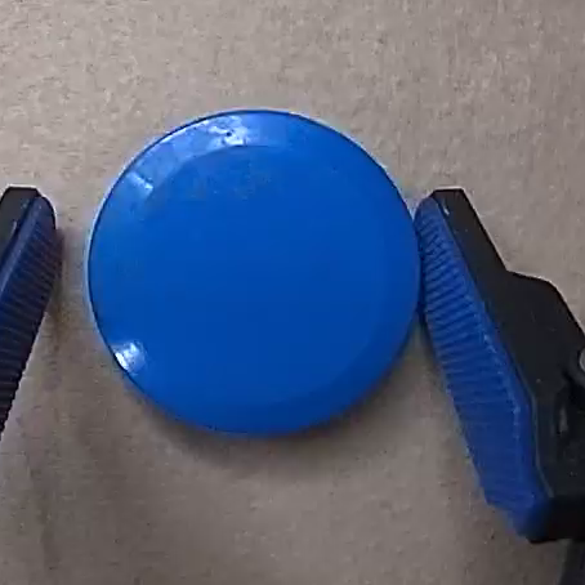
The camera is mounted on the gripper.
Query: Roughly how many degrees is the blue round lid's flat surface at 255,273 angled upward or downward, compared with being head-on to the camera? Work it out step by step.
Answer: Normal (right, down, forward): (0.03, 0.11, -0.99)
Result: 5° down.
